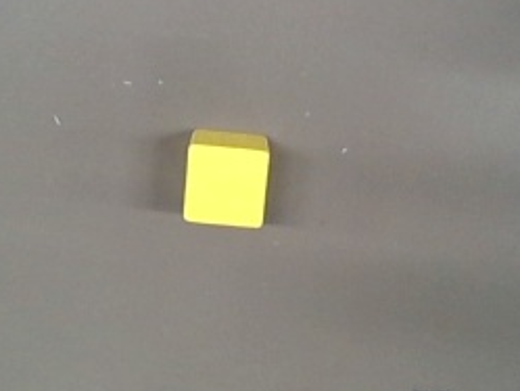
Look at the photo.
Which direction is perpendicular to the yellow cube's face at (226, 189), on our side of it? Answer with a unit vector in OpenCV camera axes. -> (0.02, 0.27, -0.96)
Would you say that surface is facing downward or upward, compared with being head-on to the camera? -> Downward.
